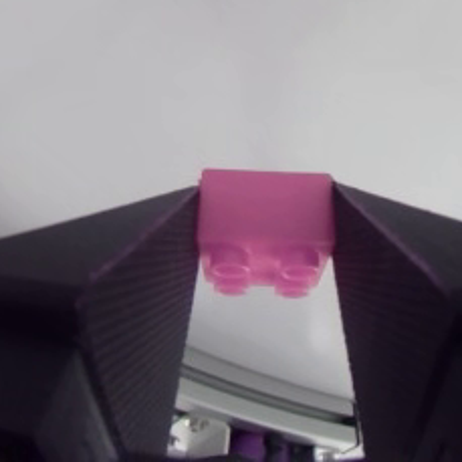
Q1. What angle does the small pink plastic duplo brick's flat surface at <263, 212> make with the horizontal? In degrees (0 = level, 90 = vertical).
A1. 53°

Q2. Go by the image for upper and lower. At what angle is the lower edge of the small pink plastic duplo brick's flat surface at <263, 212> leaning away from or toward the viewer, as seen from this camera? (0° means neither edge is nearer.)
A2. 17° toward

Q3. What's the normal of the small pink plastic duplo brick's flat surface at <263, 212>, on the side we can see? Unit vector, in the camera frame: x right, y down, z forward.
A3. (-0.04, -0.26, -0.97)

